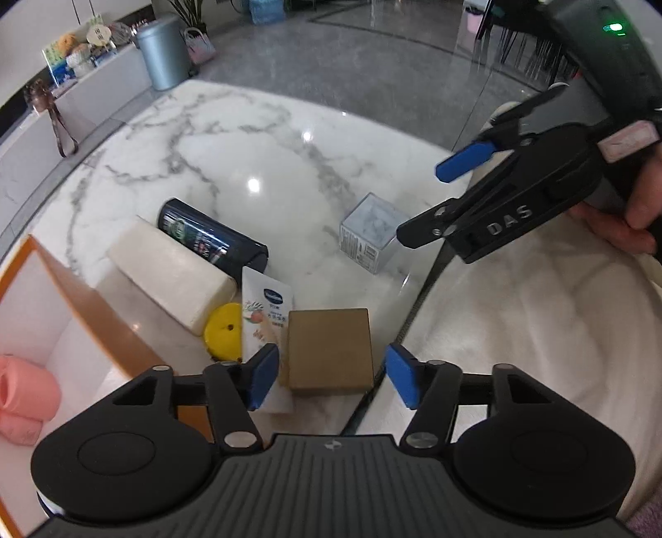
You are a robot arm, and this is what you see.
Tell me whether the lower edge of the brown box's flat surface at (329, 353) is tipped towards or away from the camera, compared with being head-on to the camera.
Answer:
Towards.
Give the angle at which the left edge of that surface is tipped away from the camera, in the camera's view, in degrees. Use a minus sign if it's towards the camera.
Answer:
0
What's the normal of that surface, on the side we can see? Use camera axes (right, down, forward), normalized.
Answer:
x=0.00, y=-0.49, z=-0.87
